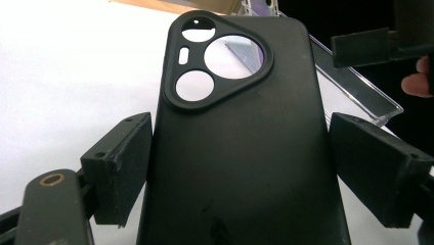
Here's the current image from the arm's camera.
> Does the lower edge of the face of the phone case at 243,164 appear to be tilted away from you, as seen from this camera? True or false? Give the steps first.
Normal (right, down, forward): [-0.02, -0.38, -0.92]
Result: False
